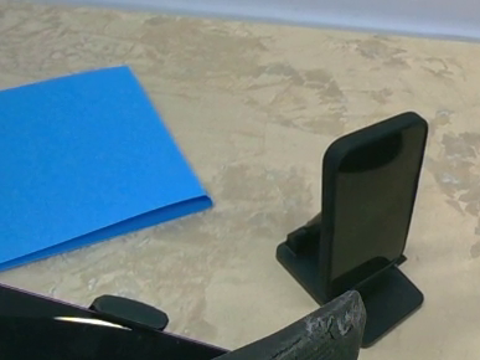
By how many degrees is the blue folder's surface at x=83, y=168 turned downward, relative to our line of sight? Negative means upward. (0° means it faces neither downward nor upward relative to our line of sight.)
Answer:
-39
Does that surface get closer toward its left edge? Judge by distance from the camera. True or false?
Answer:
false
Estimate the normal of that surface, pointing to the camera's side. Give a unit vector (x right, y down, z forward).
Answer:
(-0.08, -0.60, -0.80)
